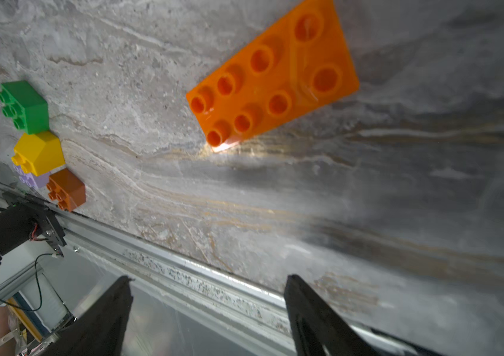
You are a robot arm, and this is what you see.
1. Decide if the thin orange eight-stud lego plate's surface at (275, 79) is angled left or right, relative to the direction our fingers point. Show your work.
Normal (right, down, forward): (-0.31, 0.43, -0.84)
Fingers: (-0.17, -0.46, 0.87)
Result: Left.
